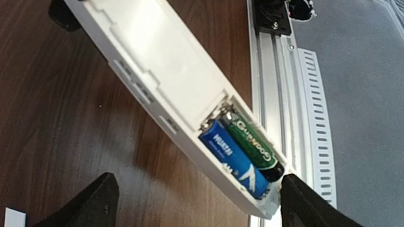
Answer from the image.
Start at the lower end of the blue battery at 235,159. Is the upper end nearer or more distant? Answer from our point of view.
nearer
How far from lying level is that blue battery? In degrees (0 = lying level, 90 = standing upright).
26°
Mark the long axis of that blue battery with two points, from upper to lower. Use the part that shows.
205,124 and 265,194
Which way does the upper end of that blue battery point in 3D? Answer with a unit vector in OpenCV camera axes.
[-0.60, -0.74, -0.30]
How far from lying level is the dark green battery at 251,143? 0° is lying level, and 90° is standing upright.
22°
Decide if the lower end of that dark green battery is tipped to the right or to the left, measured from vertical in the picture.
to the right
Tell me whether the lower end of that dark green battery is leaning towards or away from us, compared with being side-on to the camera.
away from us
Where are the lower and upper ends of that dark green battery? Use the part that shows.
279,178 and 223,108
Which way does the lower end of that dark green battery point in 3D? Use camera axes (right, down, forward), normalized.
[0.61, 0.76, 0.22]
